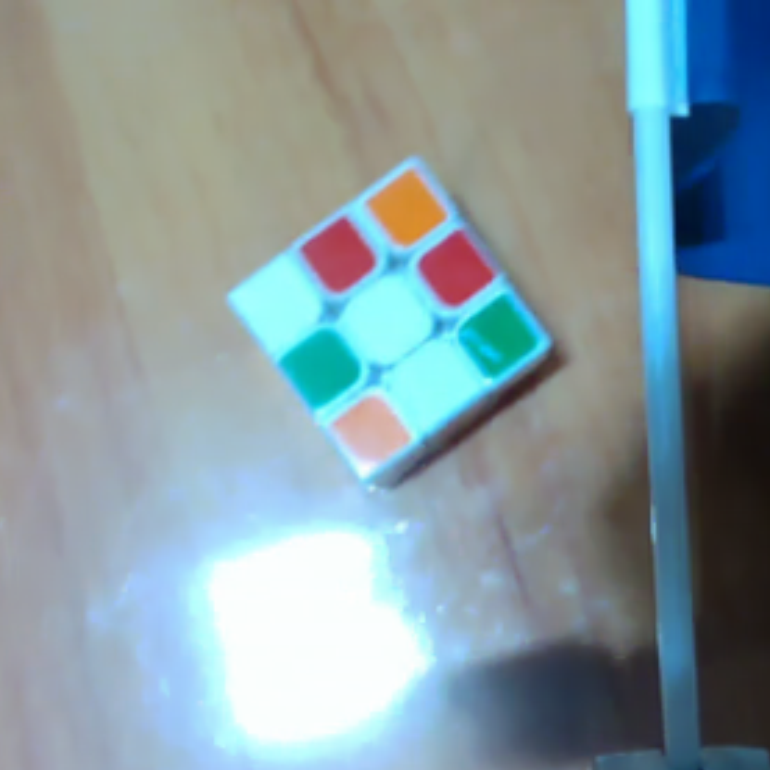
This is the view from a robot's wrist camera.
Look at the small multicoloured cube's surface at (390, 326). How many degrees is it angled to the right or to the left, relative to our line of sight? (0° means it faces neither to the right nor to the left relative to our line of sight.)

3° left

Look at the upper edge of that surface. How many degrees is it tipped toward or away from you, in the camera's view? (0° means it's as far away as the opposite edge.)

8° away

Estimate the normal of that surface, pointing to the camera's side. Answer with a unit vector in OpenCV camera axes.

[-0.06, -0.09, -0.99]

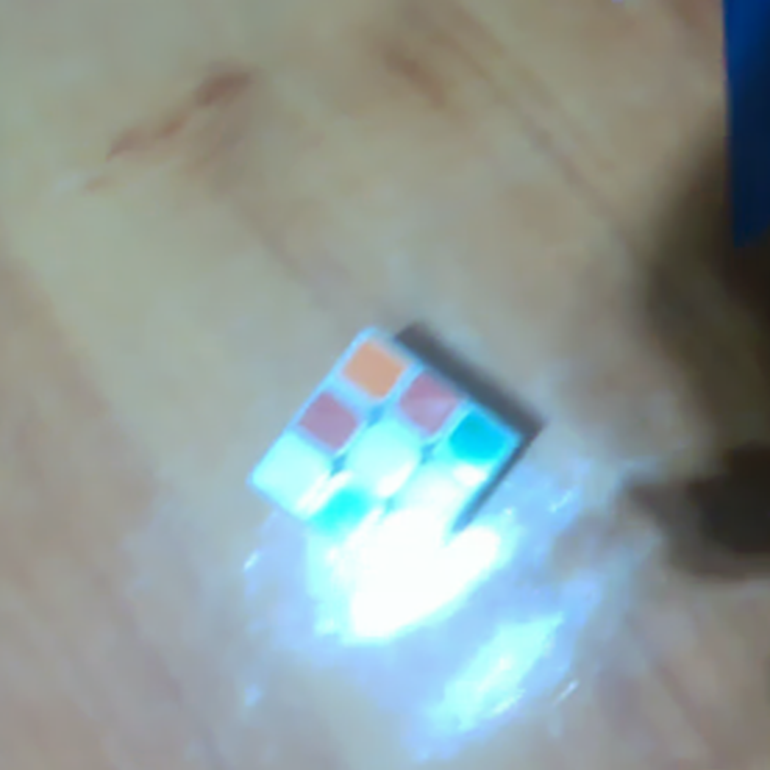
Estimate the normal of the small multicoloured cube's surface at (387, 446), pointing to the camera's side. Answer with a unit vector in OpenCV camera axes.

[-0.12, -0.03, -0.99]

